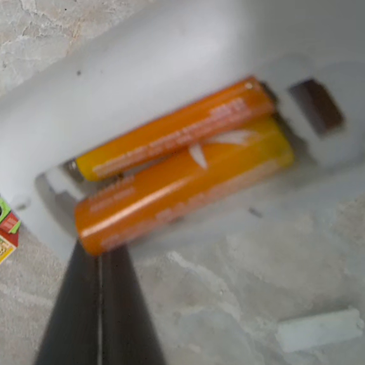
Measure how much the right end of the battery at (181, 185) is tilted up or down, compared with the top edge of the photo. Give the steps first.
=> Ends: right (285, 137); left (78, 233)
Result: up by 25°
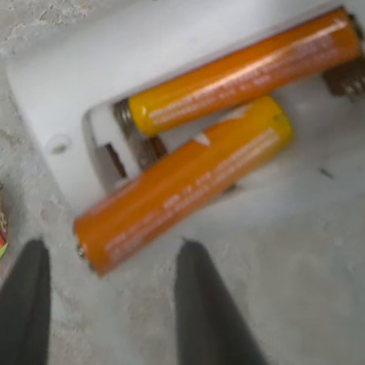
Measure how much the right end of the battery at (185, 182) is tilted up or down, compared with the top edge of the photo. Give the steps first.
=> Ends: right (284, 112); left (82, 255)
Result: up by 35°
